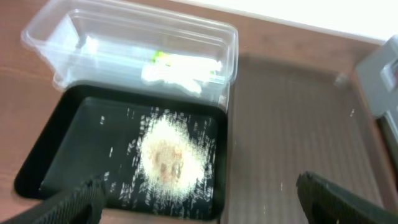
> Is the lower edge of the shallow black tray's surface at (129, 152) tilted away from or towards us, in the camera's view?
towards us
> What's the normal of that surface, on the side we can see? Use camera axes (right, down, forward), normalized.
x=0.13, y=-0.49, z=-0.86
